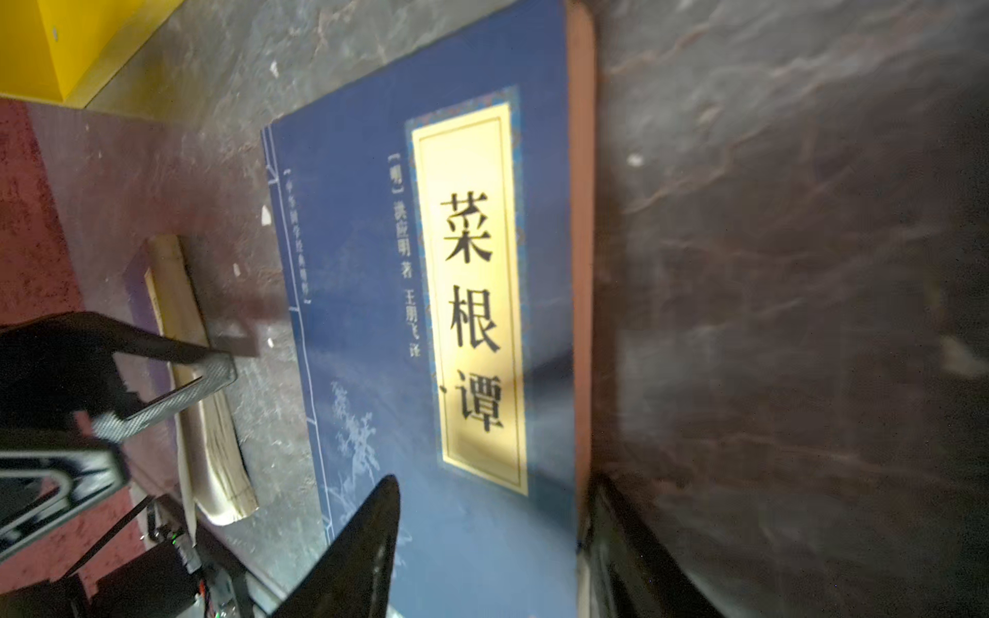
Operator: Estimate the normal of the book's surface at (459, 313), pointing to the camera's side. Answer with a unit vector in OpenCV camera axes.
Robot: (-0.56, 0.21, -0.80)
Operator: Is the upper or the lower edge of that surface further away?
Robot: Lower.
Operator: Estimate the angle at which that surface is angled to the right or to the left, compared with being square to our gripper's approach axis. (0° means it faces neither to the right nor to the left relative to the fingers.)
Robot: Left by 36°.
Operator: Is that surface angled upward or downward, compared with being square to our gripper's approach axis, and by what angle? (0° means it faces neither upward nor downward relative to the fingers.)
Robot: Up by 13°.
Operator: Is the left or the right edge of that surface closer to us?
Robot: Right.
